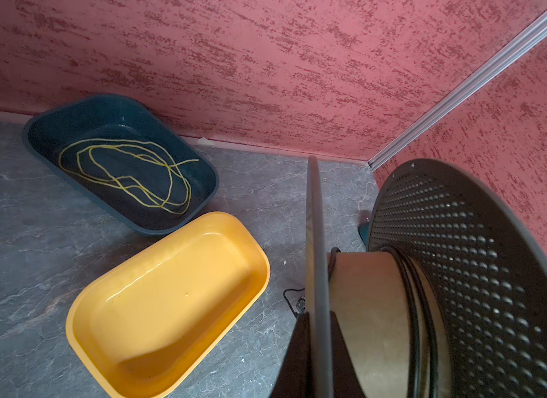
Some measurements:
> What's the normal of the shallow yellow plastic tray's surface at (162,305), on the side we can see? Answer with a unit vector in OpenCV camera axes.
(0.40, -0.43, -0.81)
